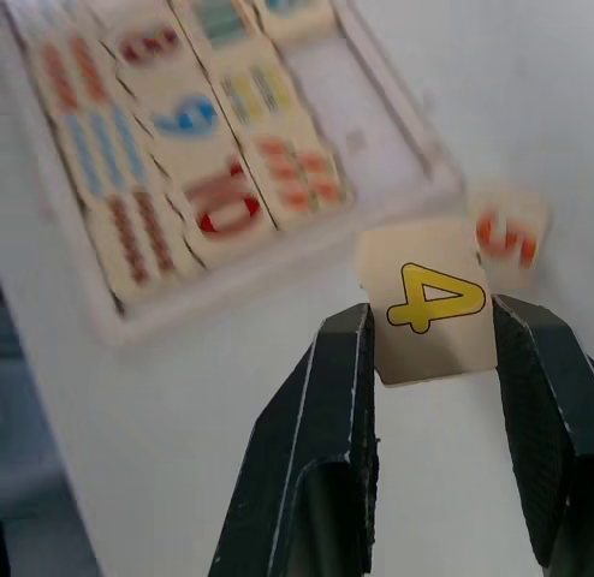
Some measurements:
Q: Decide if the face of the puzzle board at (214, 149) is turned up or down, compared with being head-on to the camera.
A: up
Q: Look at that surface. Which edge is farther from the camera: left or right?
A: left
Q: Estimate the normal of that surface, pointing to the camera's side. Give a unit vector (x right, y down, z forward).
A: (-0.13, -0.30, -0.95)
